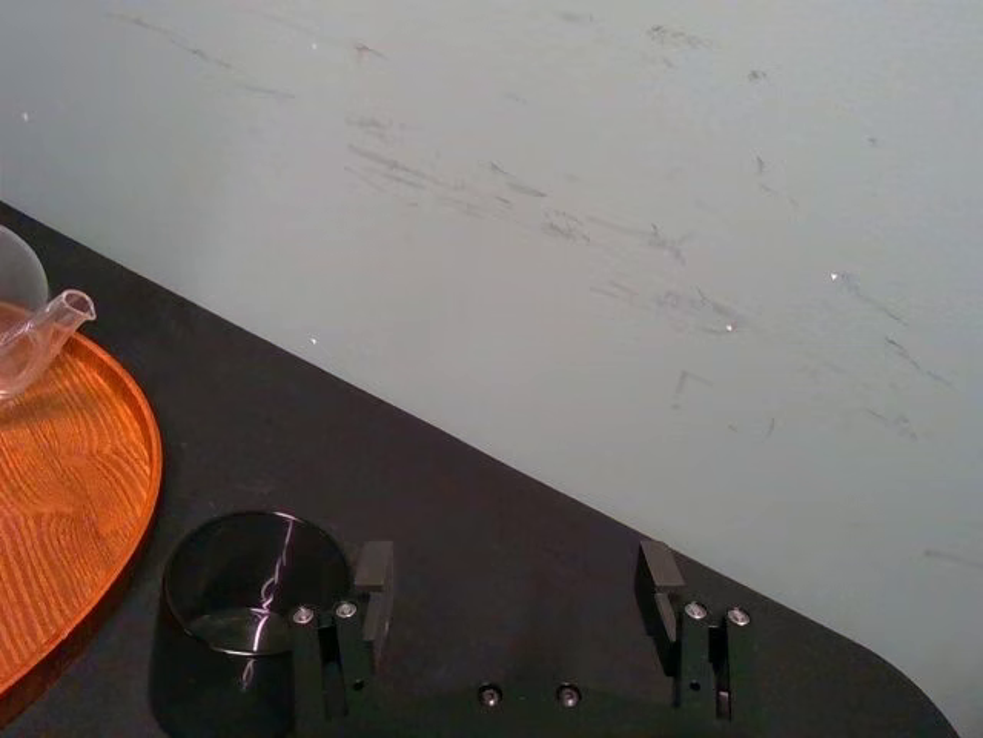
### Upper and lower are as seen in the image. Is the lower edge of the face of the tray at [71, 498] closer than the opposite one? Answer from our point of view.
Yes.

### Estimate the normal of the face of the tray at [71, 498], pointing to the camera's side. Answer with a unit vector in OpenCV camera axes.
x=0.34, y=-0.84, z=-0.43

